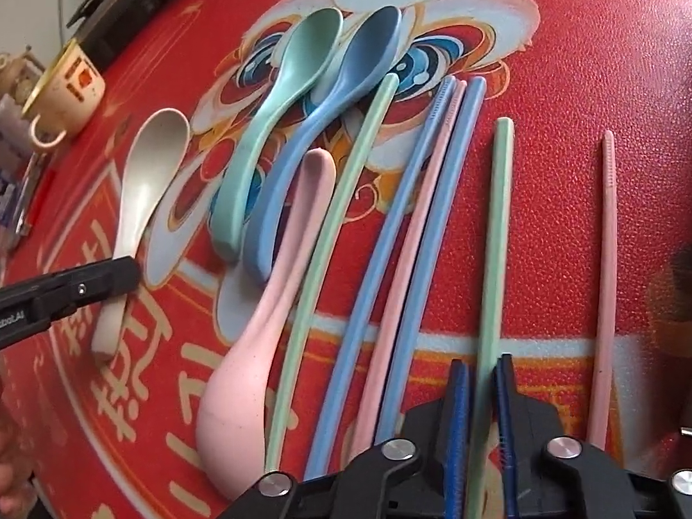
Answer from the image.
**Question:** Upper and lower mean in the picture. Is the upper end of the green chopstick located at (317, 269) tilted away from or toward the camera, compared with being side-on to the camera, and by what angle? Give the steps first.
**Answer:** Ends: upper (395, 74); lower (269, 472)
Axis, lower to upper (right, down, forward): x=0.30, y=-0.93, z=0.21
Result: 13° away

